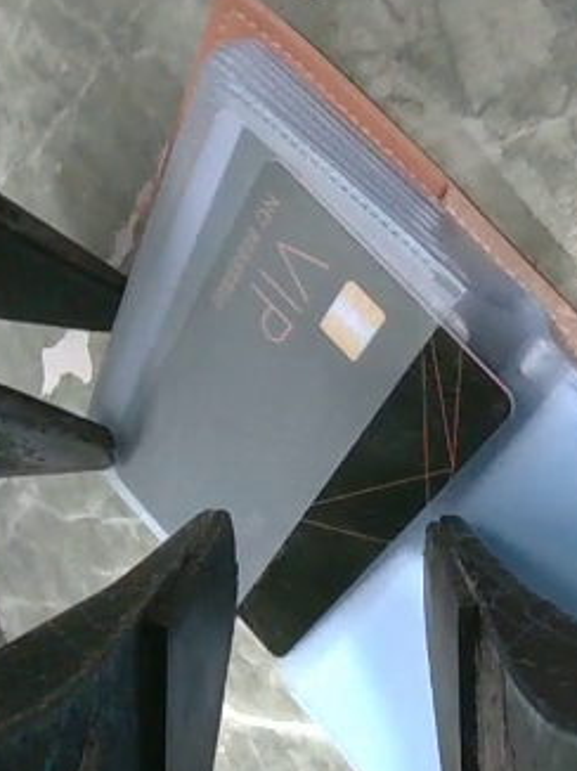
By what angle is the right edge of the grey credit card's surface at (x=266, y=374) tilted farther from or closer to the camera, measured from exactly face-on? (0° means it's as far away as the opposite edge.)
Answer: closer to the camera by 46 degrees
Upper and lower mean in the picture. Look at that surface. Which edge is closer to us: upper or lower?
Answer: the upper edge
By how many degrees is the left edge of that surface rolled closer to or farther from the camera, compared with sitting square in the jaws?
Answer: farther from the camera by 39 degrees
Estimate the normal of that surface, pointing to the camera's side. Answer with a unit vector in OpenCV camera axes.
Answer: x=-0.69, y=0.24, z=-0.69
